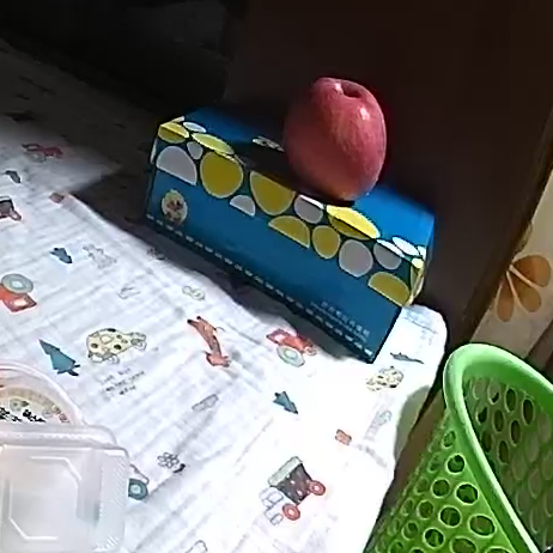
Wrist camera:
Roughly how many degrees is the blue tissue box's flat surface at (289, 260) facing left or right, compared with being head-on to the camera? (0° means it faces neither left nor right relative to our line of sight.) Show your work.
Normal (right, down, forward): (-0.36, 0.45, -0.82)
Result: 22° left.
